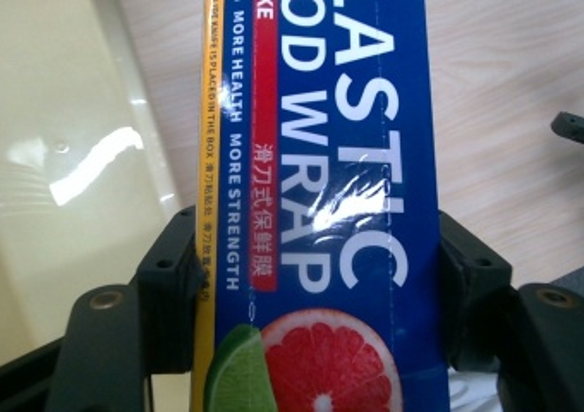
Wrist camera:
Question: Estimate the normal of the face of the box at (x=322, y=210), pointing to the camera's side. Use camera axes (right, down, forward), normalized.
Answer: x=0.09, y=-0.16, z=-0.98

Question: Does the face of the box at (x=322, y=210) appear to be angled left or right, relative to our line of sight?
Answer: Right.

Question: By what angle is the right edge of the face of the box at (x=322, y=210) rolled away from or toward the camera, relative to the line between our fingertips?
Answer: Away by 2°.

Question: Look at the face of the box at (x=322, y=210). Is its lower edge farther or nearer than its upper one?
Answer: Nearer.

